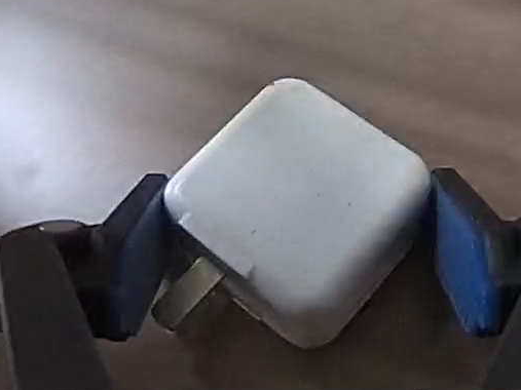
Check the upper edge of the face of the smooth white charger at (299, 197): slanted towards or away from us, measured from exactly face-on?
Away.
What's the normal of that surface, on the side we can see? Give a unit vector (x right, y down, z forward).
x=-0.02, y=-0.49, z=-0.87
